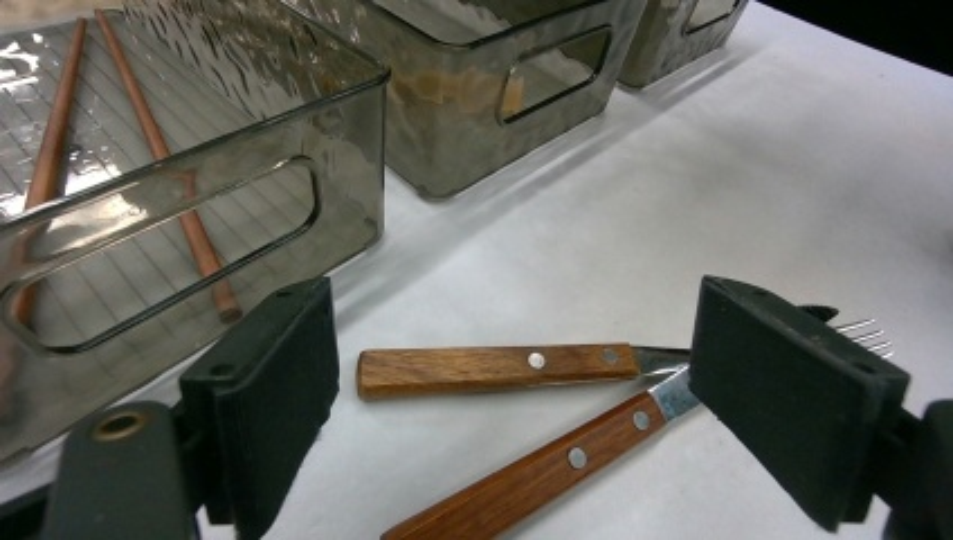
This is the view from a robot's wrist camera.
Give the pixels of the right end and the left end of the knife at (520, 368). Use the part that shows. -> (690, 361) and (358, 373)
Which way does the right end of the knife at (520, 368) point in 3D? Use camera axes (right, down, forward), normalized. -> x=0.99, y=0.00, z=0.15
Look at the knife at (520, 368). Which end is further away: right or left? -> The right end
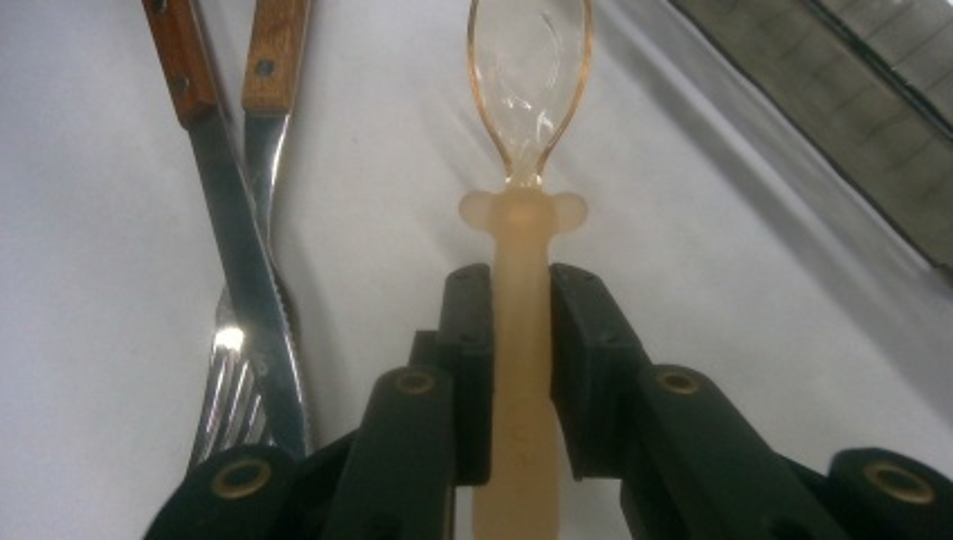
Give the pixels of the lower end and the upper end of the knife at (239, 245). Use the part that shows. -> (303, 457) and (168, 0)
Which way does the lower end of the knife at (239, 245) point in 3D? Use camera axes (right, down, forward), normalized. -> x=0.35, y=0.92, z=-0.17
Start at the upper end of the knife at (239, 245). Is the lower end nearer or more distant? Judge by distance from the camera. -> Nearer
